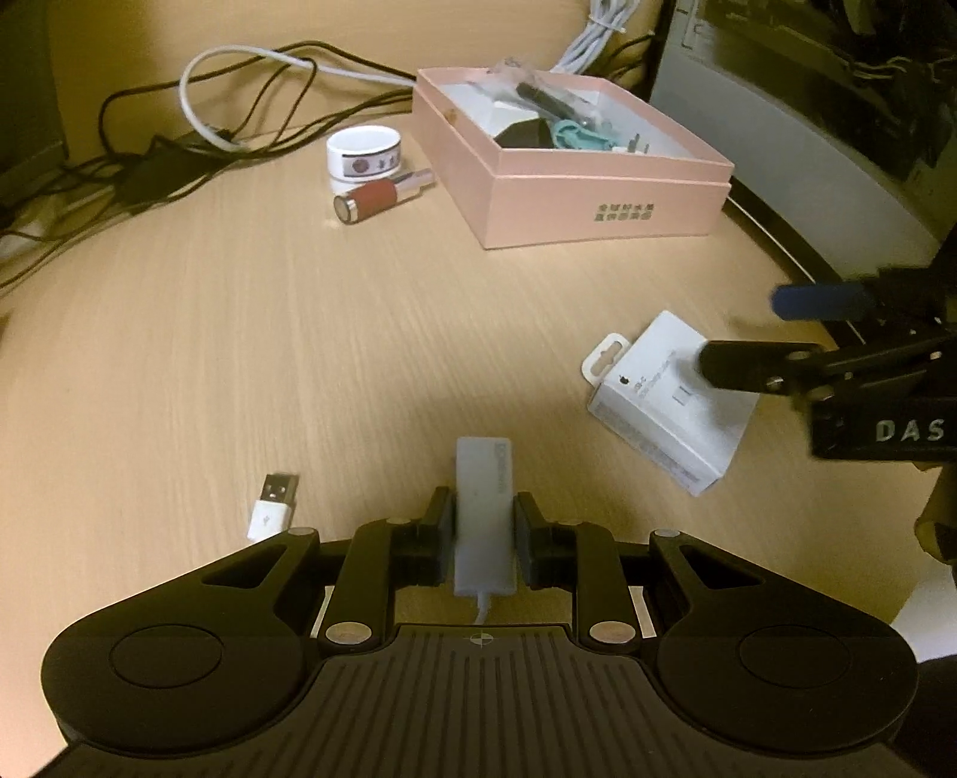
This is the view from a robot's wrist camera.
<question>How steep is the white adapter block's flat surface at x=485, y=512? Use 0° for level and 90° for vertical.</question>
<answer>9°</answer>
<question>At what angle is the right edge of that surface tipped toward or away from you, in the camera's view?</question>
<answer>2° toward</answer>
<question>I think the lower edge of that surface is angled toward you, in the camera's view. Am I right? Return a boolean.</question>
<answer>True</answer>
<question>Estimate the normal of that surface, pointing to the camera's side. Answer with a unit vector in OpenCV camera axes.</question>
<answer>[-0.05, -0.60, -0.80]</answer>
